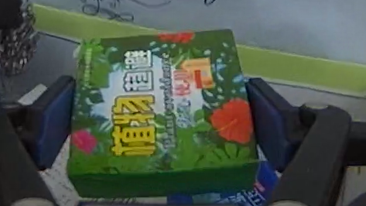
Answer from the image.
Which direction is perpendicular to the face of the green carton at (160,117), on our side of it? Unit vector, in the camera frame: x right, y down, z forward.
(-0.04, -0.57, -0.82)

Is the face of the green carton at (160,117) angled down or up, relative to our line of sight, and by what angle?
up by 33°

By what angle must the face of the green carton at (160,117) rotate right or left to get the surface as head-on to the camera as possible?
turn it right by 6°

